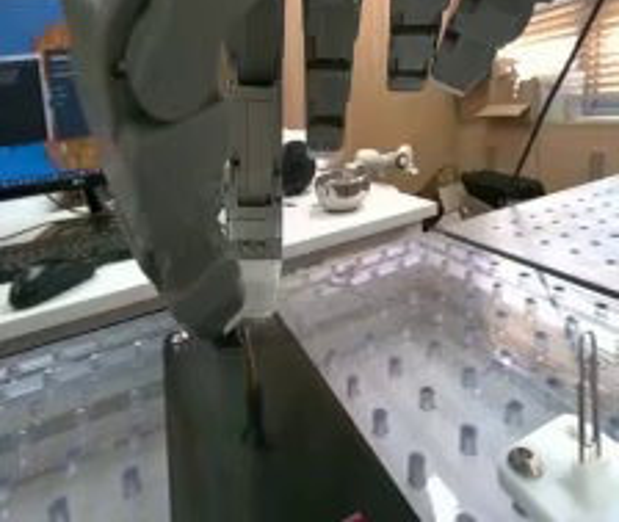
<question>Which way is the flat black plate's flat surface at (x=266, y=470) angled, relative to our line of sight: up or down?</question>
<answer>up</answer>
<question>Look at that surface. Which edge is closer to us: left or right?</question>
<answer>the right edge</answer>
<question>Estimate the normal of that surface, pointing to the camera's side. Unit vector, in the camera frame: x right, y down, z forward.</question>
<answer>(-0.10, -0.95, -0.30)</answer>
